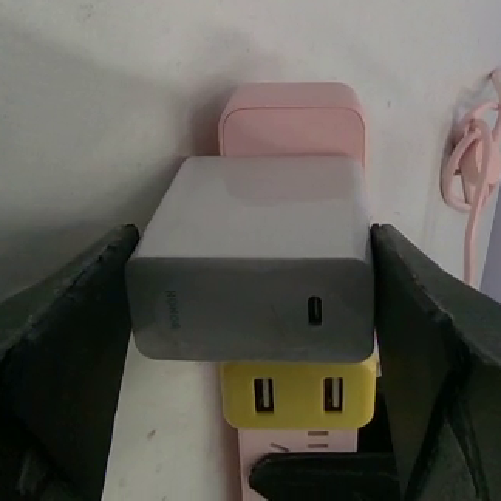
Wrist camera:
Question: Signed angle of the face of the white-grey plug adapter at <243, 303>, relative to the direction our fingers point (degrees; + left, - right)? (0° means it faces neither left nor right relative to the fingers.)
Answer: 3

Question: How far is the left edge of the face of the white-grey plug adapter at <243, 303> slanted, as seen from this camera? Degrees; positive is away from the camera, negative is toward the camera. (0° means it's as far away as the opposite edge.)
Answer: 7

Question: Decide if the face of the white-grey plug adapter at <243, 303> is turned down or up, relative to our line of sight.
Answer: Down

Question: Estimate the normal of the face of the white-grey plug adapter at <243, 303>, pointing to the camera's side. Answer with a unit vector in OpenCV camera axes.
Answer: [-0.09, 0.51, -0.86]

